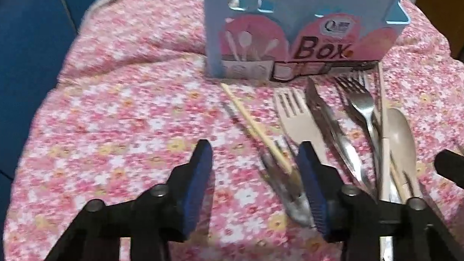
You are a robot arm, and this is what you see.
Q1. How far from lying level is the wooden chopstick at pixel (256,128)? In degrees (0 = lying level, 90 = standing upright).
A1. 2°

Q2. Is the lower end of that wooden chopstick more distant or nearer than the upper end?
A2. Nearer

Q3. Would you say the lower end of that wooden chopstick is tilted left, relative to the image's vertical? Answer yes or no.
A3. No

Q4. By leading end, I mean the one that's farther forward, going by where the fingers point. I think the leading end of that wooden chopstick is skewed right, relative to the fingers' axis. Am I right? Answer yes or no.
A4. No

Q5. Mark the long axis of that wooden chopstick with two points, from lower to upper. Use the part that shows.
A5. (292,173) and (221,83)

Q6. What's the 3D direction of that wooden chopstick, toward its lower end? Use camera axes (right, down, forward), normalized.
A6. (0.50, 0.72, -0.49)

